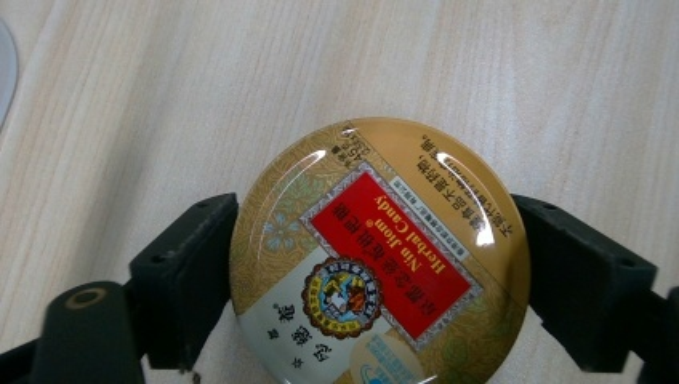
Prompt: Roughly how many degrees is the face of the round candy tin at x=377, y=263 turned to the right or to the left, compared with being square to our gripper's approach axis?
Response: to the left by 1°

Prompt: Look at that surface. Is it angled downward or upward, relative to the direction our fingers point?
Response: upward

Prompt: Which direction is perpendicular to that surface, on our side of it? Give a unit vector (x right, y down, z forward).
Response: [-0.01, -0.13, -0.99]

